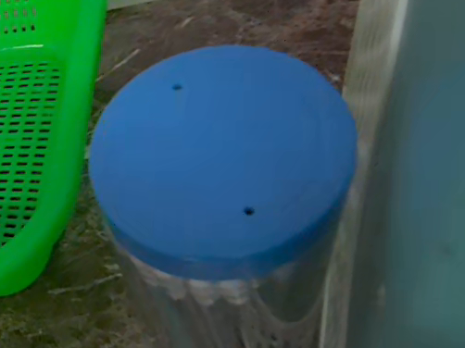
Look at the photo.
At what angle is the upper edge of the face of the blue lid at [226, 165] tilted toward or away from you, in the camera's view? 31 degrees away
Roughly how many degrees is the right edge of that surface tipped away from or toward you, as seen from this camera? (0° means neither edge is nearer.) 0 degrees
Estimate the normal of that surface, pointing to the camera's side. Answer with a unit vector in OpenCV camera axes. (0.01, -0.51, -0.86)
